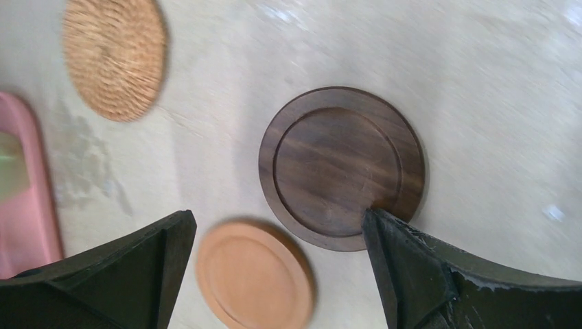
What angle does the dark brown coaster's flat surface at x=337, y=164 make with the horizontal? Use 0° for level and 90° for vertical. 1 degree
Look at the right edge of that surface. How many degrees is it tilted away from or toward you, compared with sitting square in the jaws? 23 degrees toward
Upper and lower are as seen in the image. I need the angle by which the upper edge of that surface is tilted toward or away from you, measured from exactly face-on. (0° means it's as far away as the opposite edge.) 11 degrees toward
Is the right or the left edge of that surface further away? Left
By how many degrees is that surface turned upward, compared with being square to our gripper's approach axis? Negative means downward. 35
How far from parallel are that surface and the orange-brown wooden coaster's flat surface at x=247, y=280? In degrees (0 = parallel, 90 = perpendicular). 3 degrees
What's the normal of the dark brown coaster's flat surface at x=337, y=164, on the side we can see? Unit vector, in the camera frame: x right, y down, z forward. x=-0.40, y=0.19, z=-0.90
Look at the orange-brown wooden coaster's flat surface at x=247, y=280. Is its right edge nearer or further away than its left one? Nearer
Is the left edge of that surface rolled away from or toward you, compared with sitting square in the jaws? Away
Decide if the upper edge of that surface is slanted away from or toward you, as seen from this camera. Toward
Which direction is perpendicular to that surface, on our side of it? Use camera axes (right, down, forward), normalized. x=-0.40, y=0.23, z=-0.89
